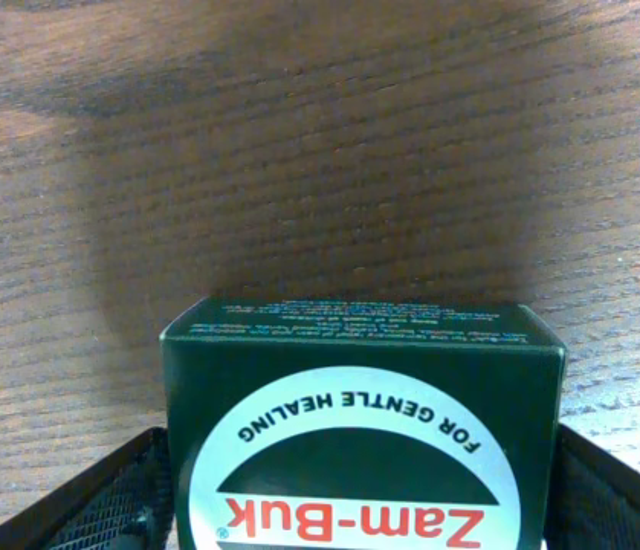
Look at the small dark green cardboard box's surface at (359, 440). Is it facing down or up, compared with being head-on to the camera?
down

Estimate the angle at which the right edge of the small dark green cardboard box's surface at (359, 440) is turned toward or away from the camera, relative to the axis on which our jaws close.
2 degrees toward

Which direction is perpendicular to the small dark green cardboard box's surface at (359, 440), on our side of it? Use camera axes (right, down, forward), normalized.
(-0.09, 0.15, -0.98)

